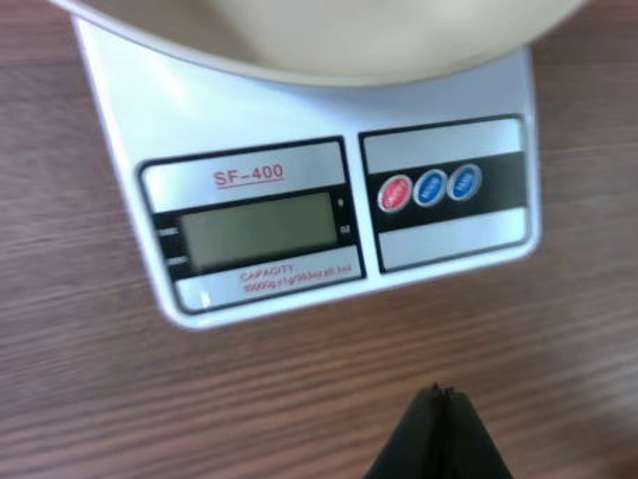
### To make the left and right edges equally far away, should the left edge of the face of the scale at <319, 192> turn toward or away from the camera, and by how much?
Turn it away from the camera by 3°

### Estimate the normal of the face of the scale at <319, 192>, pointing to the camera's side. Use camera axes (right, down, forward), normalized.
[0.05, 0.21, -0.98]

